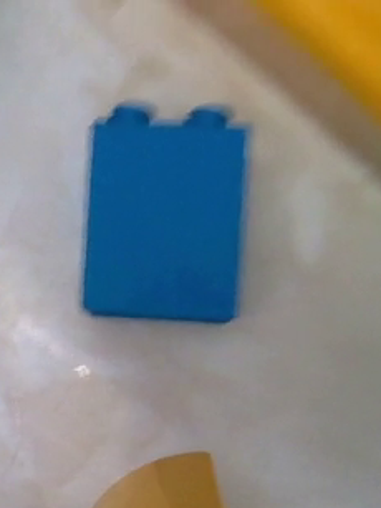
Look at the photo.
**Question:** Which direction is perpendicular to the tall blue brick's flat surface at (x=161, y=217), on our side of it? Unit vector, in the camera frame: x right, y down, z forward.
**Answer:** (0.05, -0.16, -0.99)

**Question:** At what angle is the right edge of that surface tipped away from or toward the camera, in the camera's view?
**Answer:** 0 deg

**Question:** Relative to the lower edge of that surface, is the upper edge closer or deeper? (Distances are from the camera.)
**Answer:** deeper

